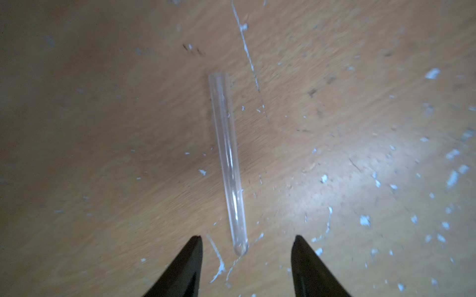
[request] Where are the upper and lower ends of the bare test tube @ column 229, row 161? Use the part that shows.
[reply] column 216, row 73 and column 243, row 255
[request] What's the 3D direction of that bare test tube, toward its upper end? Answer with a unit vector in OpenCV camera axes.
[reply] x=-0.14, y=-0.97, z=-0.21
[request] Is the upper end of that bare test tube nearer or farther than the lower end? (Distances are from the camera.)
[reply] Nearer.
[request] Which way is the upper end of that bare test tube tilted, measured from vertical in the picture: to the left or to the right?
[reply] Left.
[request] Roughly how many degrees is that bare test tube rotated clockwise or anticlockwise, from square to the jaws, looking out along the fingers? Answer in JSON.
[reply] {"direction": "anticlockwise", "degrees": 7}
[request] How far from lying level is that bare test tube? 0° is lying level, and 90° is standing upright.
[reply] 0°.
